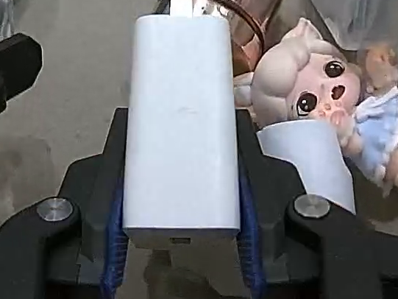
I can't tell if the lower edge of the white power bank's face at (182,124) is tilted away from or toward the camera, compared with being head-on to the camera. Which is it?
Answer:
Toward
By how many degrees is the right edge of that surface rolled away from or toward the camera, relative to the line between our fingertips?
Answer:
2 degrees toward
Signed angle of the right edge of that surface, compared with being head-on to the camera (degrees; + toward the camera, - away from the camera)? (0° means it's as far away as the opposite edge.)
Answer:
2
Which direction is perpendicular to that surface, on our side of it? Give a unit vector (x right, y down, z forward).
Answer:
x=0.01, y=-0.34, z=-0.94
